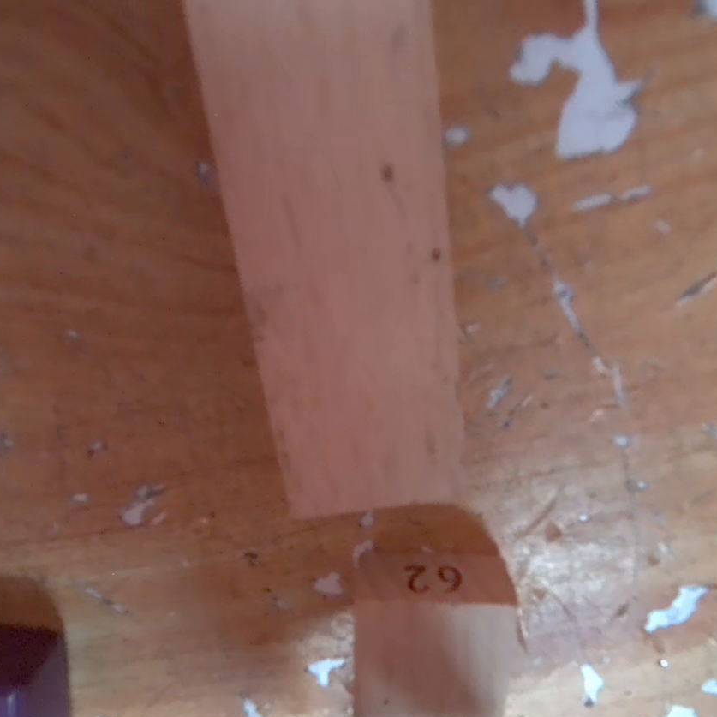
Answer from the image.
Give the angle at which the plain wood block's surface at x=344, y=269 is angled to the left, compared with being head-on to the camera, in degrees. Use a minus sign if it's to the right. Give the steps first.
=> Normal (right, down, forward): (-0.08, 0.16, -0.98)
Result: 6
